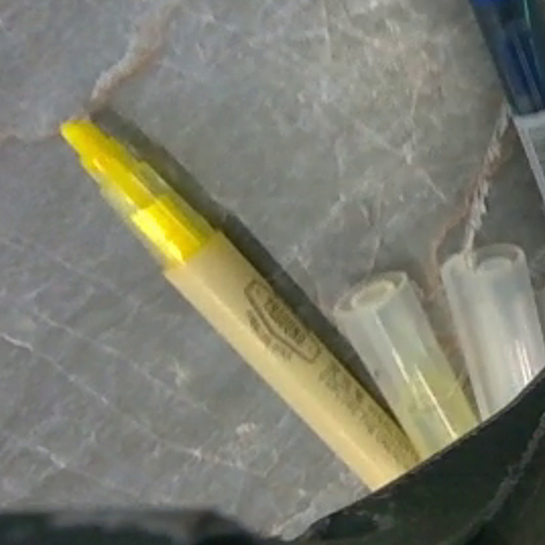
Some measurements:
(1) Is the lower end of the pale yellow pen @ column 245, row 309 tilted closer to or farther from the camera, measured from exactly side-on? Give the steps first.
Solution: Ends: lower column 399, row 477; upper column 73, row 119
Axis, upper to lower (right, down, forward): x=0.62, y=0.77, z=0.16
Result: farther
